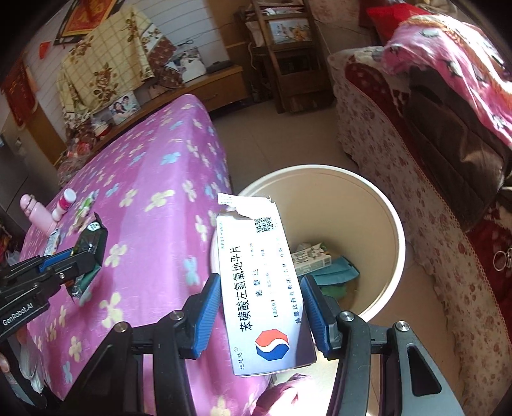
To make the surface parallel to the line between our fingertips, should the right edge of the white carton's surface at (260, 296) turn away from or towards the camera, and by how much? turn it 2 degrees away from the camera
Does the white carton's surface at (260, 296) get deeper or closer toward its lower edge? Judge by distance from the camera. closer
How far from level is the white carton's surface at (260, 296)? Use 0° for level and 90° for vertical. 11 degrees
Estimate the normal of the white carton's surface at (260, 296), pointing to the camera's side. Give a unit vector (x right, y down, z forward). (-0.05, -0.67, -0.74)
